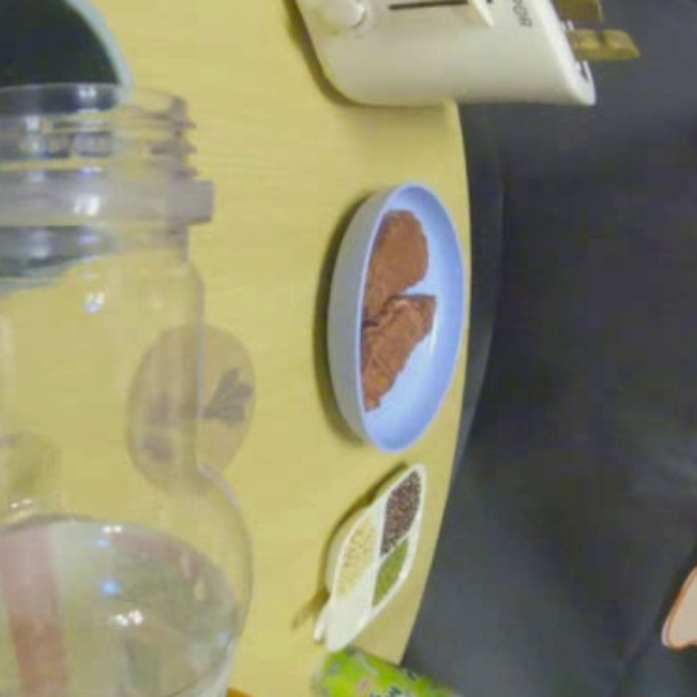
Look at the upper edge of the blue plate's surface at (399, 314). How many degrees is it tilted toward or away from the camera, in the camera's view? Toward by 7°.
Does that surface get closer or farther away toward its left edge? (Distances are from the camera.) Closer.
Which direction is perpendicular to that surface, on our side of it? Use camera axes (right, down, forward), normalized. [0.85, 0.09, -0.52]
